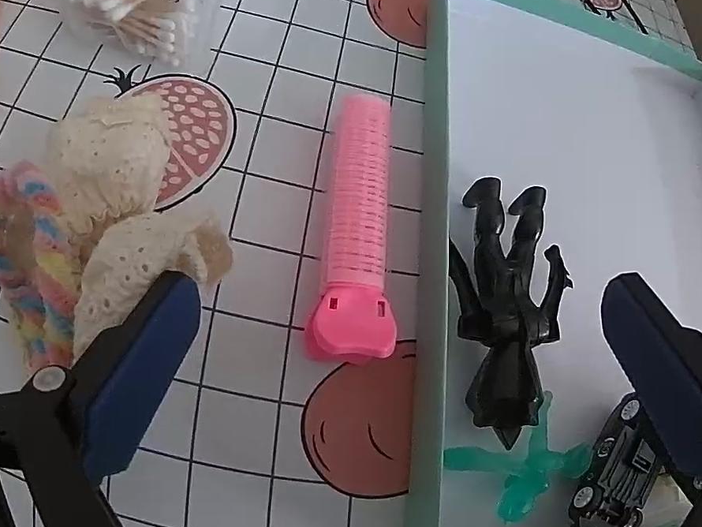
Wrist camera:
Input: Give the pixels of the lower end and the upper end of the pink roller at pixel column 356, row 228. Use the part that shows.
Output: column 349, row 361 and column 365, row 94
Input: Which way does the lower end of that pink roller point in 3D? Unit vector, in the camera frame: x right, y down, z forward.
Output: (-0.06, 0.94, -0.33)
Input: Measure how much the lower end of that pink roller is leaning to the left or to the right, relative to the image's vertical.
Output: 3° left
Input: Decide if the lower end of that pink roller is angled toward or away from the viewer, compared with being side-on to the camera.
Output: toward
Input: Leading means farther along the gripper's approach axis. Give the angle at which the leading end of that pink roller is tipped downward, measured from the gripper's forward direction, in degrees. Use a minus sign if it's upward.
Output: -41
